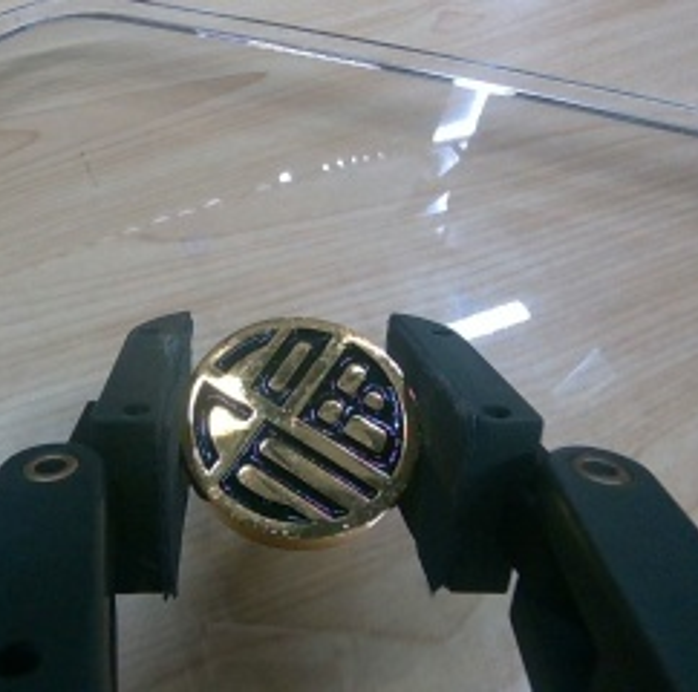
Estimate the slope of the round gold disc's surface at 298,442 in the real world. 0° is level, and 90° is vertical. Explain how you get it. Normal (right, down, forward): [0.16, -0.37, -0.91]
Up: [0.14, -0.53, -0.84]
Result: 10 degrees
